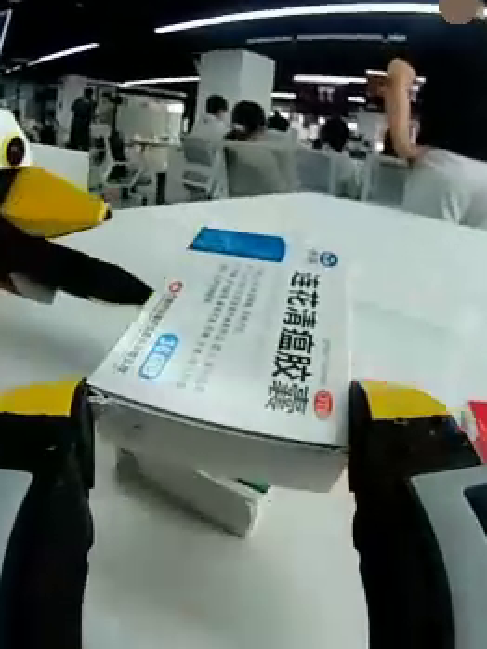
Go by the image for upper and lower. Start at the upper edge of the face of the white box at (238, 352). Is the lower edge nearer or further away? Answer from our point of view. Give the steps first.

Normal (right, down, forward): x=0.09, y=-0.77, z=-0.63
Result: nearer

